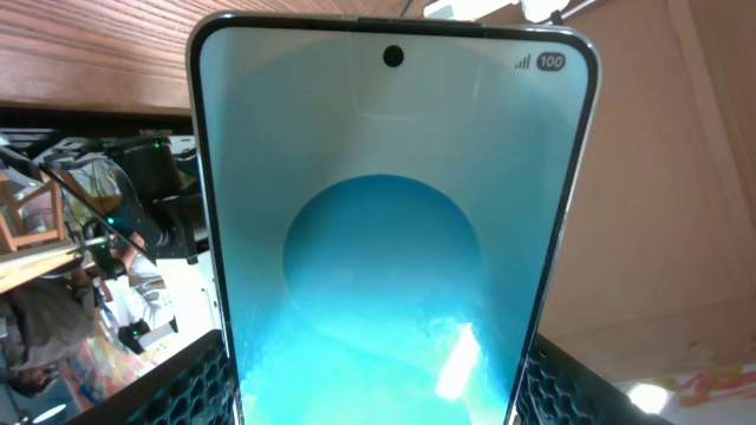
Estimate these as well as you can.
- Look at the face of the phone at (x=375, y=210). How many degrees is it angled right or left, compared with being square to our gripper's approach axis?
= 0°
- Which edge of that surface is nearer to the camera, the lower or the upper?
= upper
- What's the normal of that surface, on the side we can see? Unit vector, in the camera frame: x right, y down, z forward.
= x=0.00, y=0.36, z=-0.93
